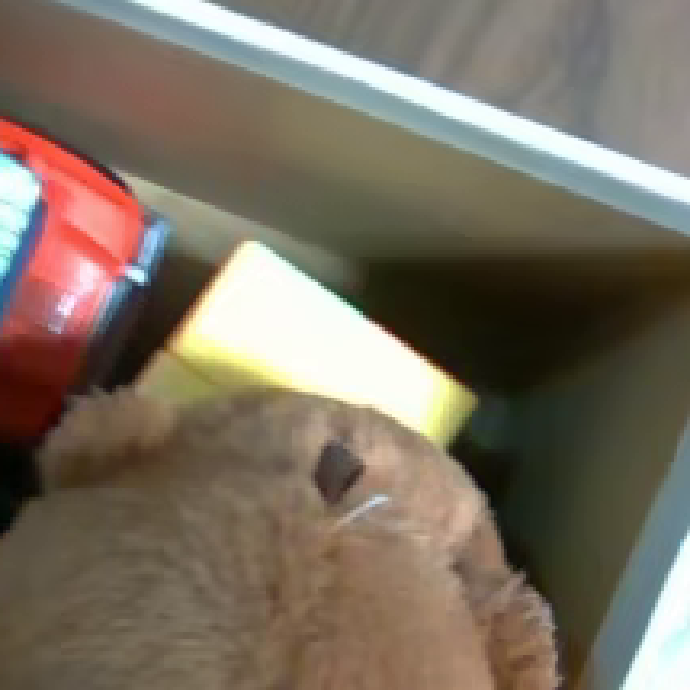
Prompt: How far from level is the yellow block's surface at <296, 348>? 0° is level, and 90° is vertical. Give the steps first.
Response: Normal (right, down, forward): x=0.18, y=-0.12, z=-0.98
Up: x=0.15, y=-0.10, z=-0.98
Result: 2°

